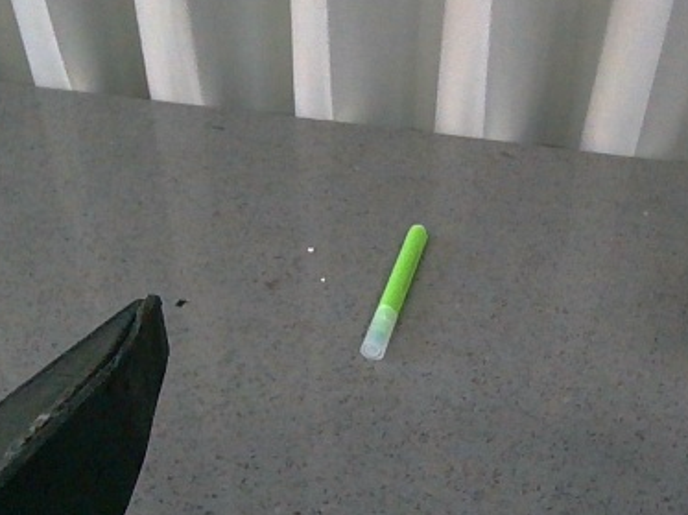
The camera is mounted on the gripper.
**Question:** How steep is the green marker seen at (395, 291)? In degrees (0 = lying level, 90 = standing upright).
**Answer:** 2°.

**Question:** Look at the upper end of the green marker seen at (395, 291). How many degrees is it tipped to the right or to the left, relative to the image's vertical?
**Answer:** 22° to the right.

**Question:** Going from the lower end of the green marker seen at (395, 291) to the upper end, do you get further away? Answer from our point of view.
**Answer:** Yep.

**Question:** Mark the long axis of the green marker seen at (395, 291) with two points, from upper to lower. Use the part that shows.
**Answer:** (422, 226) and (368, 358)

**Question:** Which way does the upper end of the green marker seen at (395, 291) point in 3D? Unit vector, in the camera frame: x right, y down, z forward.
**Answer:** [0.32, -0.61, 0.72]

